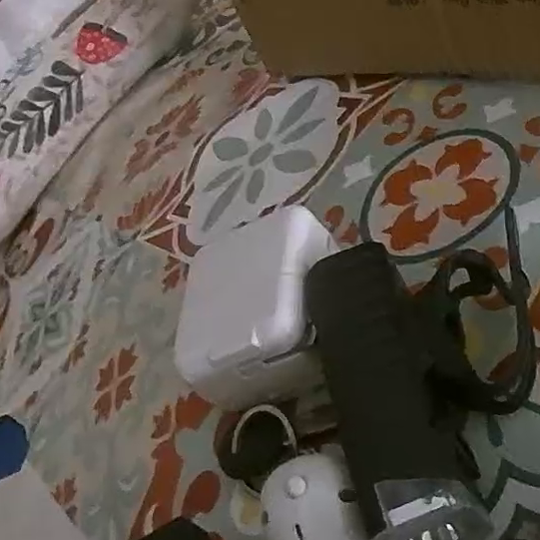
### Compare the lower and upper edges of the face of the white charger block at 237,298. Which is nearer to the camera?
lower

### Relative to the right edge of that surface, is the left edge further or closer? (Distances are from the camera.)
further

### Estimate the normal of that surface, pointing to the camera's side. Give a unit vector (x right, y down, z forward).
[-0.57, -0.53, -0.62]

